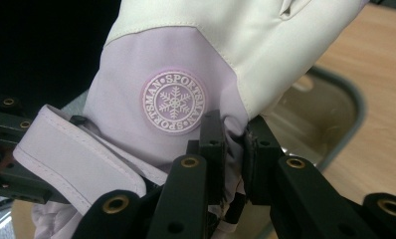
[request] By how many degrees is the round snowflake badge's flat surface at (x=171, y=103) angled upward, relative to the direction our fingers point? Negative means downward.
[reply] 7
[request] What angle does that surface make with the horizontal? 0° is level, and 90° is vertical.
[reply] 41°
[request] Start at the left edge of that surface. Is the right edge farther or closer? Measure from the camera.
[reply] closer
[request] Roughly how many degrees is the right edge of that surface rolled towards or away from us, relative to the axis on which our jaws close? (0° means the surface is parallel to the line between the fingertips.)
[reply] 4° towards
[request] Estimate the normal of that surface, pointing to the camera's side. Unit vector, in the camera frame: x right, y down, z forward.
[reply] (-0.12, 0.18, -0.98)
